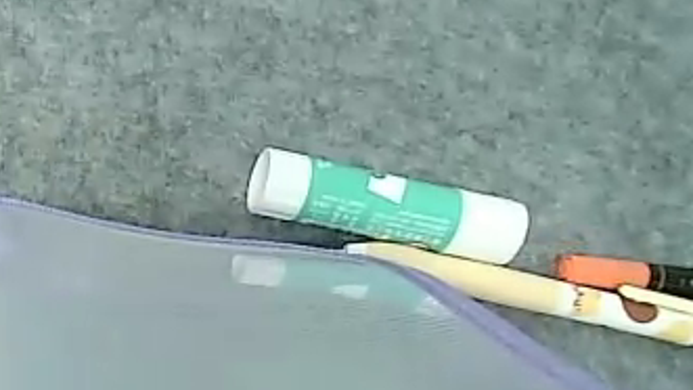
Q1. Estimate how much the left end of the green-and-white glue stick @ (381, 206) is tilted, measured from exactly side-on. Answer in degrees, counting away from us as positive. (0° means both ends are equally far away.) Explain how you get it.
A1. Ends: left (250, 177); right (524, 239)
Axis, right to left (right, down, forward): (-0.91, -0.24, -0.33)
Result: -22

